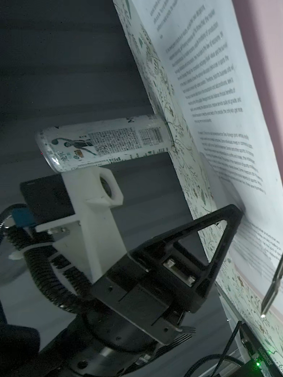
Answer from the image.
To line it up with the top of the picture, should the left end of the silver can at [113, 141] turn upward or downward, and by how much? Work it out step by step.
Ends: left [42, 153]; right [169, 131]
Result: turn it 10° up

